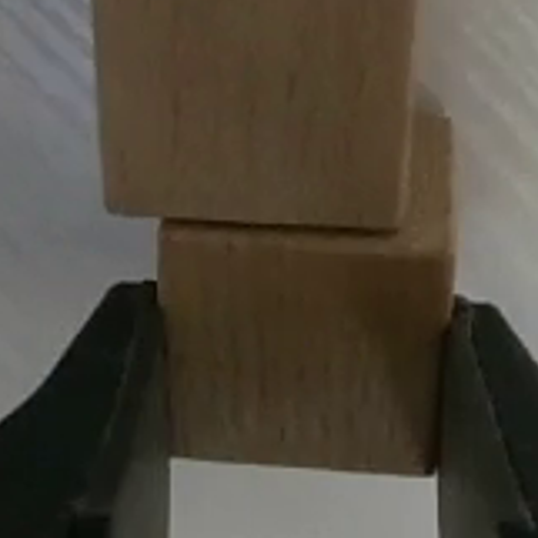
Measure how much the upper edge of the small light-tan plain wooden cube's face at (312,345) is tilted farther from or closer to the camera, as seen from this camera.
closer to the camera by 35°
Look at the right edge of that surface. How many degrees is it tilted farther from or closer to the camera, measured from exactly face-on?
closer to the camera by 7°
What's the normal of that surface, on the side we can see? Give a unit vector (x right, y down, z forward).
(-0.12, 0.53, -0.84)
